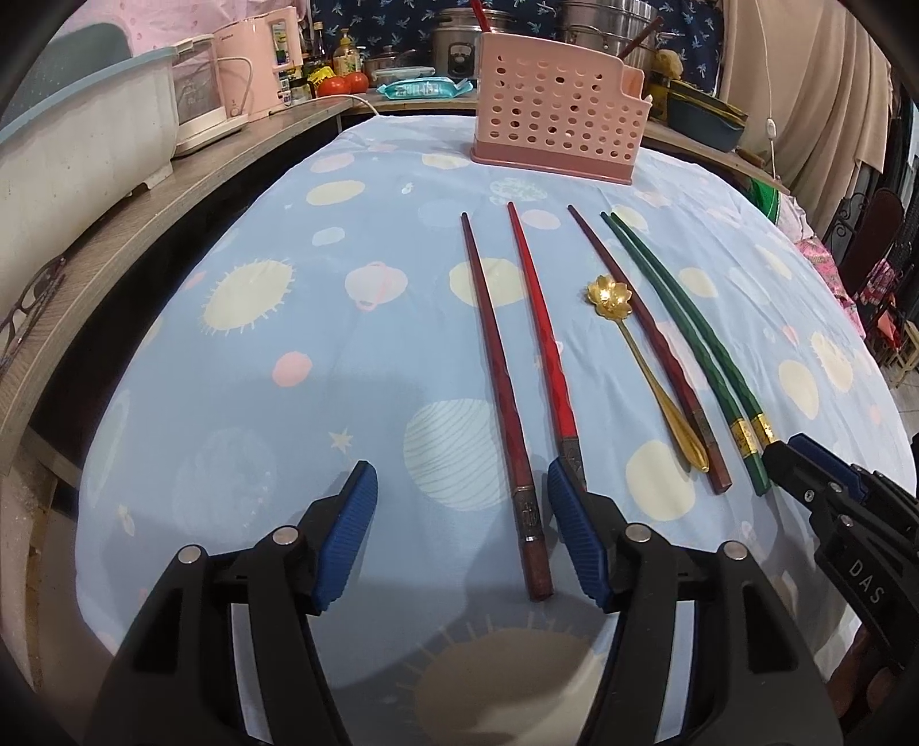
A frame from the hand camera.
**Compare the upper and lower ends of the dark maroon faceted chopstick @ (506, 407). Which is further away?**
the upper end

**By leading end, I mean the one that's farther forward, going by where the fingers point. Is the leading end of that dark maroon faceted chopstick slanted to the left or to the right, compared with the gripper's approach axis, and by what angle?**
7° to the left

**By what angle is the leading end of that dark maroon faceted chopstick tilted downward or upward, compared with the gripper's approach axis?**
37° upward

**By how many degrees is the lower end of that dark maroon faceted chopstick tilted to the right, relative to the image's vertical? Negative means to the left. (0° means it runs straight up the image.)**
11

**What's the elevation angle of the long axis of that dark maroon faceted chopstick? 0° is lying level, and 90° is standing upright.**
1°

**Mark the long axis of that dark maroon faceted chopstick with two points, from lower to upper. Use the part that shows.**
(541, 601) and (463, 212)

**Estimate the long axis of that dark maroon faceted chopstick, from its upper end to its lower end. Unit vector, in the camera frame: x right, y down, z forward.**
[0.10, 0.79, -0.61]

